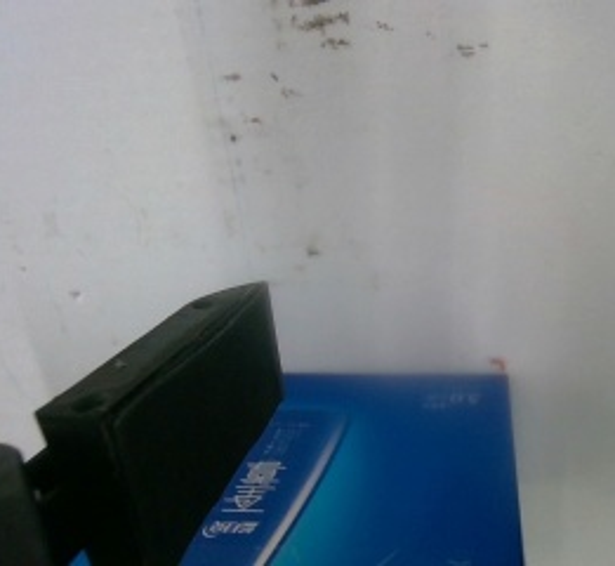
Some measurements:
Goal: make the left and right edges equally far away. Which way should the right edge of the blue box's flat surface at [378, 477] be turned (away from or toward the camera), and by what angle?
Turn it 6° away from the camera.
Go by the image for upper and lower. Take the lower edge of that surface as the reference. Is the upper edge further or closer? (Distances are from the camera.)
Further.
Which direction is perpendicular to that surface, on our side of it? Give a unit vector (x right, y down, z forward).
x=-0.09, y=-0.93, z=-0.36
